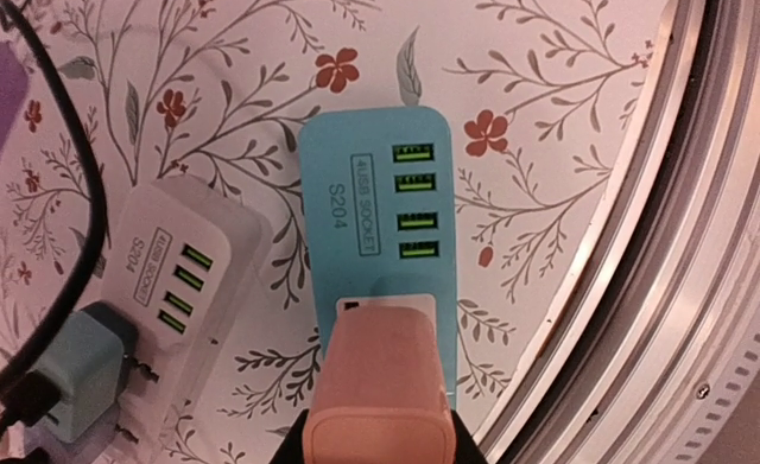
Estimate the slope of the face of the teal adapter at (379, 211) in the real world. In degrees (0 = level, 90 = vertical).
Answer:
1 degree
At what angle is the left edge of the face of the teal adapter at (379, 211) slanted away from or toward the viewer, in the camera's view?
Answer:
2 degrees away
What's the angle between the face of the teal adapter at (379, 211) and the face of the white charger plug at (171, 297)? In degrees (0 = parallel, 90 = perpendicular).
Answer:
1 degree
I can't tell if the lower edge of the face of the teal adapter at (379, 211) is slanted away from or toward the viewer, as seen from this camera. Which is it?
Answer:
away
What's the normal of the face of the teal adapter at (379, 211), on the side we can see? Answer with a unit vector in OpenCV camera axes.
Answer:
x=-0.04, y=0.23, z=-0.97
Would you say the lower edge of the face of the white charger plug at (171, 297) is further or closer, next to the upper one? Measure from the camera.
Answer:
further
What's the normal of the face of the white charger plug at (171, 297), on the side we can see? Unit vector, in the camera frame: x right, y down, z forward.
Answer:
x=-0.03, y=0.22, z=-0.97
